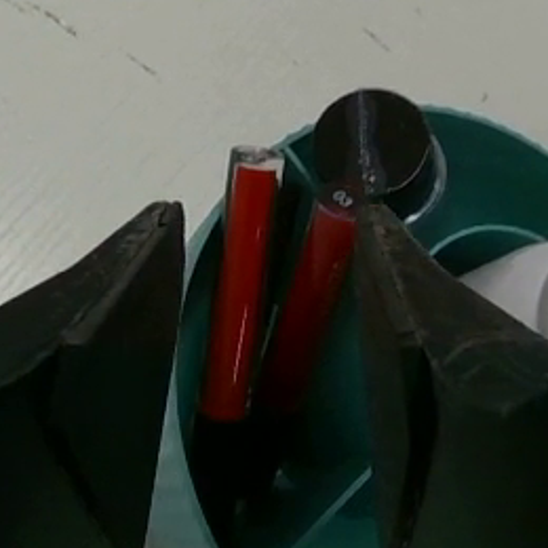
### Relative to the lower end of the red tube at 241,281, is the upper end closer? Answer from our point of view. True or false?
True.

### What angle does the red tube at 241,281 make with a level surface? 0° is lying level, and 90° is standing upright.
31 degrees.

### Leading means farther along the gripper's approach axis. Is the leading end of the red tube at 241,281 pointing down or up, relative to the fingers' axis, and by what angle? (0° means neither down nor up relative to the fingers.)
Up by 44 degrees.

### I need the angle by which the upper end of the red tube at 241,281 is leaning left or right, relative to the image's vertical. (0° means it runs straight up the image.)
Right by 7 degrees.

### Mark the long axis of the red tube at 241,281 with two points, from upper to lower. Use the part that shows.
258,149 and 224,421

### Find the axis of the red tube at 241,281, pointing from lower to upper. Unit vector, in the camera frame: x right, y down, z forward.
[0.12, -0.96, -0.25]

